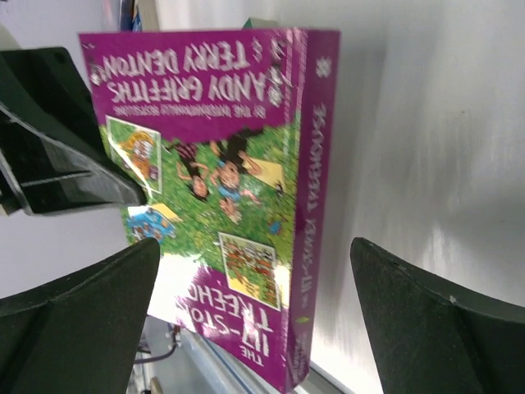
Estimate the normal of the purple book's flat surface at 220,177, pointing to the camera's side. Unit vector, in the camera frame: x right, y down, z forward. [-0.51, 0.36, -0.78]
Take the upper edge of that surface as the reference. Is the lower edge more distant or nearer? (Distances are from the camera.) more distant
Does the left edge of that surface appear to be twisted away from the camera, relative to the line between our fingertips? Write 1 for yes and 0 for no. 1
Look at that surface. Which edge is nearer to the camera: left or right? right
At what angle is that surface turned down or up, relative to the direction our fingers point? 24 degrees up
